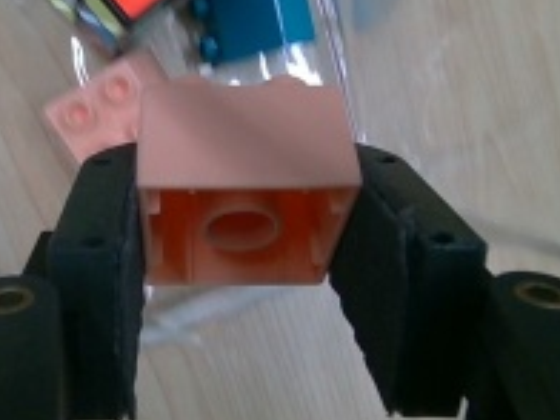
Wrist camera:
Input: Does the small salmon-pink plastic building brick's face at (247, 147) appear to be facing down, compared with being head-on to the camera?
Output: no
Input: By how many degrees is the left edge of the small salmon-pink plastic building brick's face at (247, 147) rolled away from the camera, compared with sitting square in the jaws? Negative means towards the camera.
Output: 0
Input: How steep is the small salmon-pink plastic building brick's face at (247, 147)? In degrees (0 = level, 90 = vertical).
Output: 34 degrees
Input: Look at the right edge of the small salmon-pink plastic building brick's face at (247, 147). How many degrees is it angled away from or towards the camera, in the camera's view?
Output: away from the camera by 6 degrees
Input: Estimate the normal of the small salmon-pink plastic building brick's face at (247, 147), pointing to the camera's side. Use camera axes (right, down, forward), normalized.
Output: x=0.14, y=-0.43, z=-0.89
